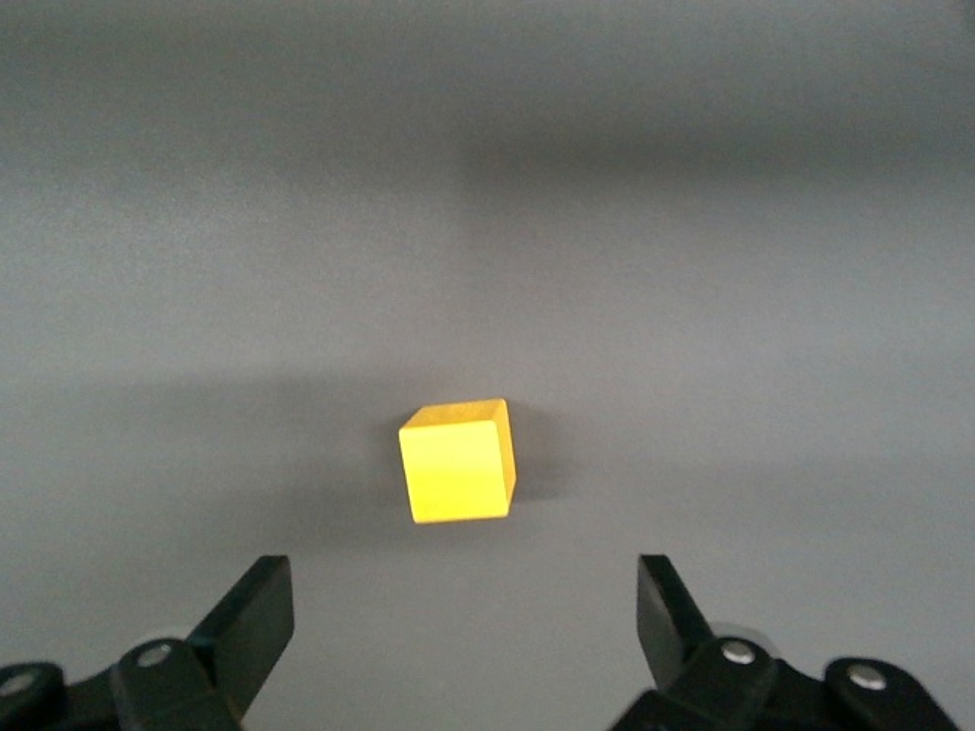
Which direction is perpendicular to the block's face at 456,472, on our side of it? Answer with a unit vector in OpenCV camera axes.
[-0.02, 0.18, -0.98]

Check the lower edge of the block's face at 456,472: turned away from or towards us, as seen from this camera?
away

